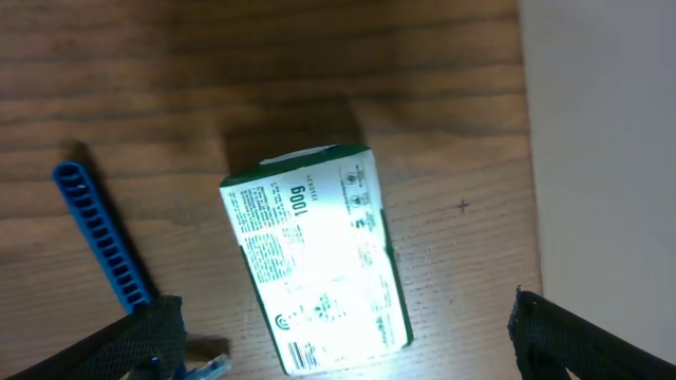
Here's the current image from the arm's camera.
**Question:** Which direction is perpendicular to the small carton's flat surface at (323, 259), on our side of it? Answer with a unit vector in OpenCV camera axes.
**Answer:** [0.06, 0.25, -0.97]

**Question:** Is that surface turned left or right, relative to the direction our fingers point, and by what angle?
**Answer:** Right by 4 degrees.

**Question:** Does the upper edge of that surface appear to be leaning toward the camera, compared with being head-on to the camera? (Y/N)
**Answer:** Y

